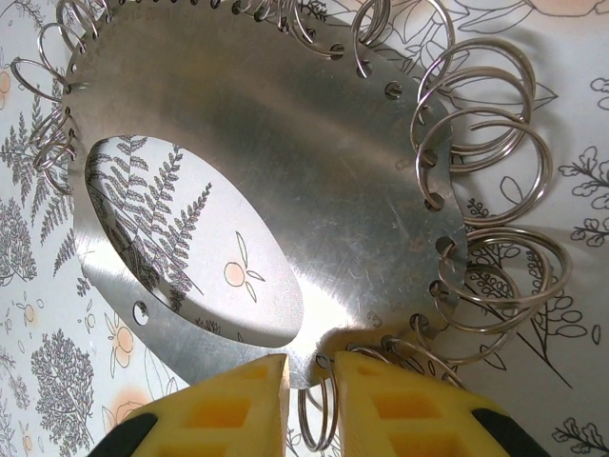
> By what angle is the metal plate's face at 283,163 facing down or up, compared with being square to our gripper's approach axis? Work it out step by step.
Normal (right, down, forward): [-0.54, 0.09, -0.83]
Fingers: [0.00, -0.42, 0.91]
Result: Up by 19 deg
